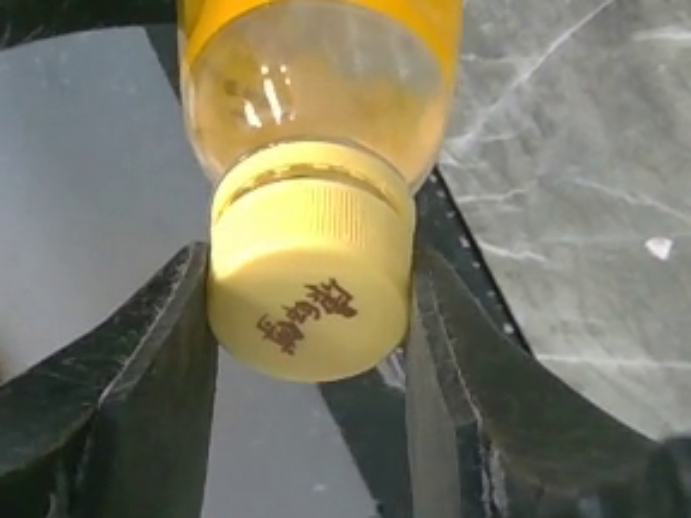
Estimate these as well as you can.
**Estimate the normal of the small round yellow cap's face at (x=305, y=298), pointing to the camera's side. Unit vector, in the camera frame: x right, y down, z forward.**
x=-0.02, y=0.61, z=-0.79

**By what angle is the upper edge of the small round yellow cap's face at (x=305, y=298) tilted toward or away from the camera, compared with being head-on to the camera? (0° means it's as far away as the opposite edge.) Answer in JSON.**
{"direction": "toward", "degrees": 40}

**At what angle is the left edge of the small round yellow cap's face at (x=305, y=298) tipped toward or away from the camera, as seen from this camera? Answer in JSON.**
{"direction": "away", "degrees": 4}

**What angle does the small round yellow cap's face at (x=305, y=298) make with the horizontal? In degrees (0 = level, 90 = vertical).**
39 degrees.

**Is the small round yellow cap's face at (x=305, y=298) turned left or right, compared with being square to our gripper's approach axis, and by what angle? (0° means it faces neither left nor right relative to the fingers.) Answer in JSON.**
{"direction": "left", "degrees": 1}

